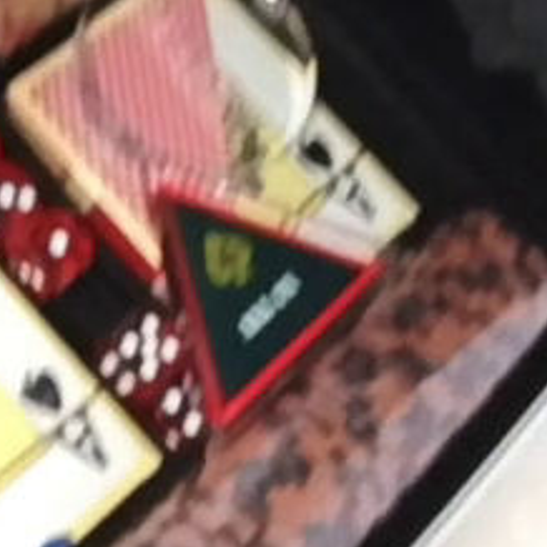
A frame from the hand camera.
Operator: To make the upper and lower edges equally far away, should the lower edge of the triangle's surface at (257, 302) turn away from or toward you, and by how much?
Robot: turn it 16 deg away from me
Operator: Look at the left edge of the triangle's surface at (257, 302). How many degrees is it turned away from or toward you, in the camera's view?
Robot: 22 deg toward
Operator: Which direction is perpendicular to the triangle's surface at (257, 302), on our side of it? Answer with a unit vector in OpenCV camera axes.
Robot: (0.37, -0.29, -0.88)
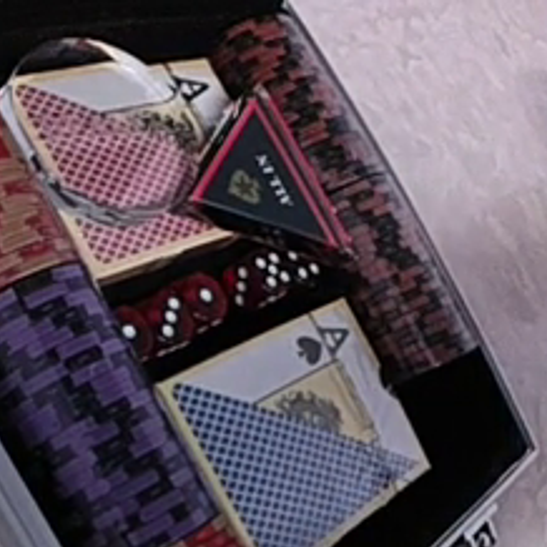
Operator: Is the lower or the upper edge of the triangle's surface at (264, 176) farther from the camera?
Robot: upper
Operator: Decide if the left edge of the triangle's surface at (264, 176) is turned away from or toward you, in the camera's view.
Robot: toward
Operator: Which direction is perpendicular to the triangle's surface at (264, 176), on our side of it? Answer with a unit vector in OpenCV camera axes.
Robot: (0.62, -0.38, -0.69)
